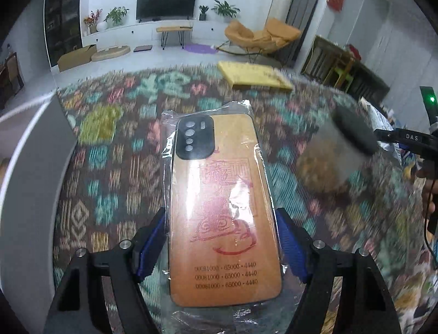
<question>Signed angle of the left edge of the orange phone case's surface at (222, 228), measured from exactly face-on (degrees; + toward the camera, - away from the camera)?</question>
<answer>0</answer>
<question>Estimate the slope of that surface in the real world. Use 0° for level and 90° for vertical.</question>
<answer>11°</answer>
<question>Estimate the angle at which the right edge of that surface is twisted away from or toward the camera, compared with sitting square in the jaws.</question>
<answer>1° toward</answer>
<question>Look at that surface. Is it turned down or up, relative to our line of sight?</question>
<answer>up</answer>
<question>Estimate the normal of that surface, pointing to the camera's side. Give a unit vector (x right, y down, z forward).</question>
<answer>x=-0.02, y=-0.54, z=-0.84</answer>
